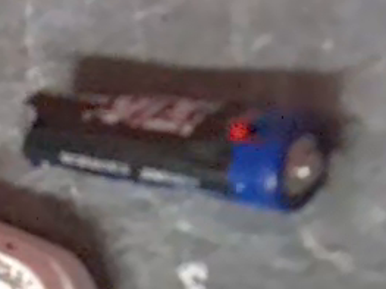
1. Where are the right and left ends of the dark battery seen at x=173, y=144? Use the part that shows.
x=327, y=167 and x=27, y=121
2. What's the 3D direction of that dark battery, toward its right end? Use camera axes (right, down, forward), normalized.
(0.77, 0.14, -0.63)
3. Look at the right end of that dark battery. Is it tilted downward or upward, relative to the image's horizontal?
Down
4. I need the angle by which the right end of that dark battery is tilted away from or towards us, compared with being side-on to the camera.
Towards by 41°
